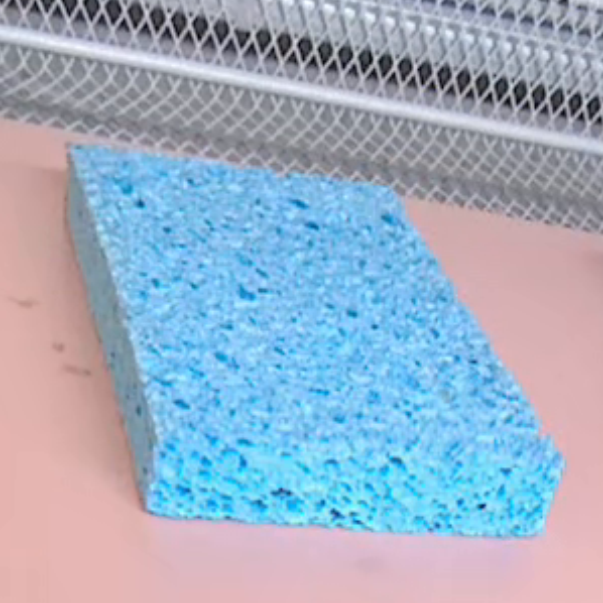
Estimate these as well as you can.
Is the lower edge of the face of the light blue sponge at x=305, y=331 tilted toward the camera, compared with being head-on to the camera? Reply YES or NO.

YES

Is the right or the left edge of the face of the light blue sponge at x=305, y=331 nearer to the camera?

Left

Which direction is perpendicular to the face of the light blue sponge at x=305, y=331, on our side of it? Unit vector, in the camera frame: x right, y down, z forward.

(0.18, -0.92, -0.36)

